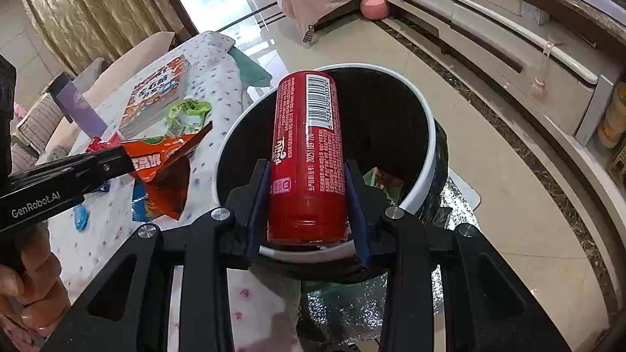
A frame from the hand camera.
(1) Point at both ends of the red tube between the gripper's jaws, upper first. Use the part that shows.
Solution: (x=308, y=71) and (x=308, y=245)
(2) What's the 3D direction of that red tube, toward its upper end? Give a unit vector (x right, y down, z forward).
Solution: x=-0.01, y=-0.93, z=0.36
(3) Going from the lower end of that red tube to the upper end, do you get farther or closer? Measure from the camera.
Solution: Farther
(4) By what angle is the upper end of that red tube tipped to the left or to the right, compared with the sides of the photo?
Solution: 0 degrees
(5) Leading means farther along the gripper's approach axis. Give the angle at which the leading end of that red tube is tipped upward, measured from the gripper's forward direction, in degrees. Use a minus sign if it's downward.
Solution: 37
